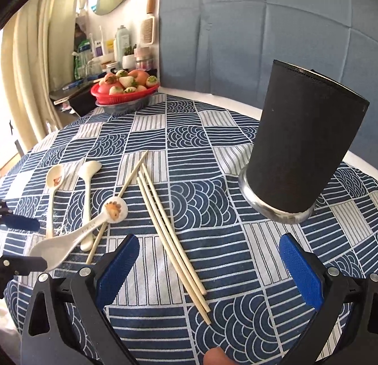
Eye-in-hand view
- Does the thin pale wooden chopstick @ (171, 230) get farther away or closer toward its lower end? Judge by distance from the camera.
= Closer.
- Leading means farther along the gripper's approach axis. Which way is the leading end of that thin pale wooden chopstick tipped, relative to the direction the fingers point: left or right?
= Left.
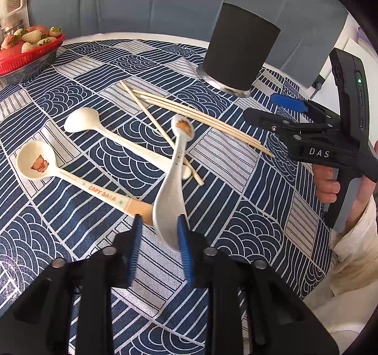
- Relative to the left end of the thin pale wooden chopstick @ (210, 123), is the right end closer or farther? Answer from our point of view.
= Farther.
